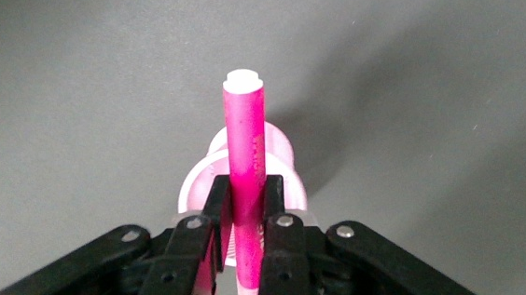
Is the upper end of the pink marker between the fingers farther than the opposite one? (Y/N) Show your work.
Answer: Ends: upper <244, 69>; lower <250, 294>
Axis, lower to upper (right, down, forward): x=-0.01, y=-0.88, z=-0.48
Result: N
